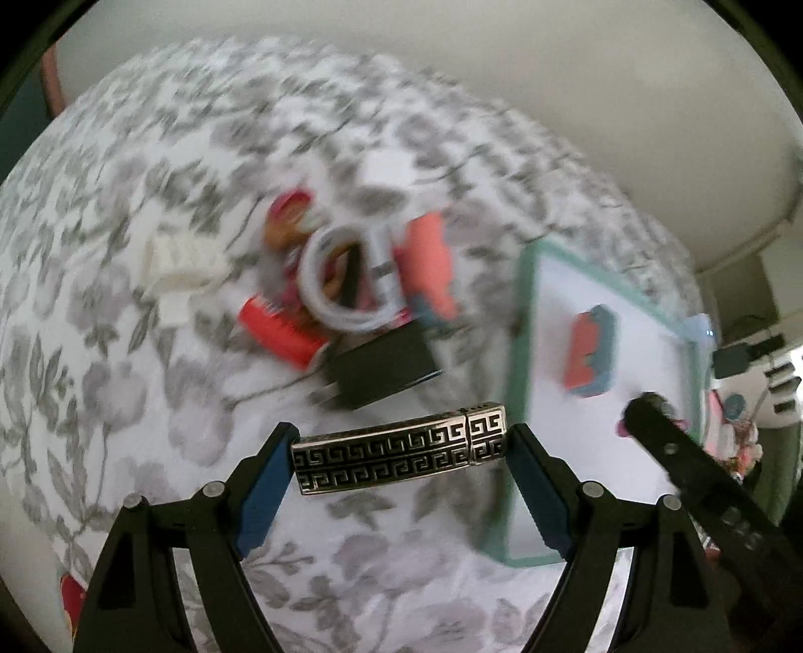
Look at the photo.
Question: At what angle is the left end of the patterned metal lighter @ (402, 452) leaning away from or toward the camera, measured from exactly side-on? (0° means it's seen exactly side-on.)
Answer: 3 degrees toward.

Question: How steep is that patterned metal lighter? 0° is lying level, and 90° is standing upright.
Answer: 11 degrees.

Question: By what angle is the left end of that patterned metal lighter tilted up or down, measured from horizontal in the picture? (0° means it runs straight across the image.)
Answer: 12 degrees down.

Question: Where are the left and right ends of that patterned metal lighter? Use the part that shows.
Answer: (293, 469) and (509, 425)

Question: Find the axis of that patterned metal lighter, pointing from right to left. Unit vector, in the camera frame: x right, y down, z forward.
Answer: (-0.98, 0.17, -0.13)

